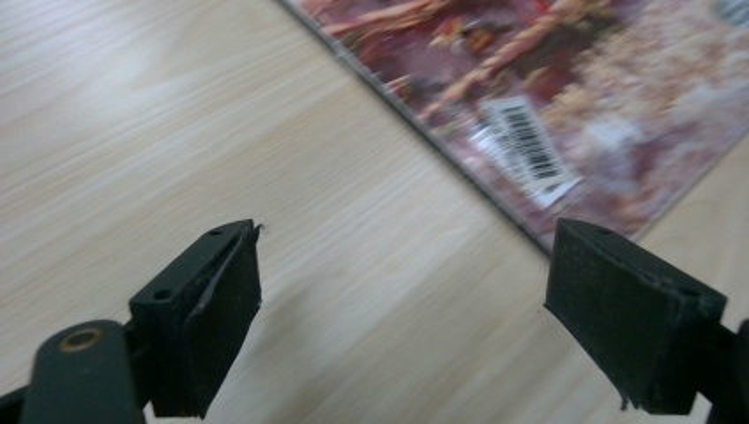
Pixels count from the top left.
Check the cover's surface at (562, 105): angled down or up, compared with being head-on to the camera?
up

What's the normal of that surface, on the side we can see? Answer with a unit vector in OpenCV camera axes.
(0.03, -0.46, -0.89)

